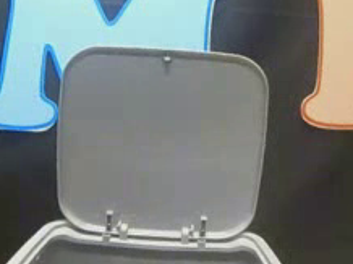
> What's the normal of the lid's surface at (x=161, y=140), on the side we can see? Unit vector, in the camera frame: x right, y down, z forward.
(0.08, 0.20, -0.98)
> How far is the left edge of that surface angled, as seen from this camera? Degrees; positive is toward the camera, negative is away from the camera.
3
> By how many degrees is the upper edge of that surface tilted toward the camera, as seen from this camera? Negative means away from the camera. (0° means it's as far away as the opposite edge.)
12
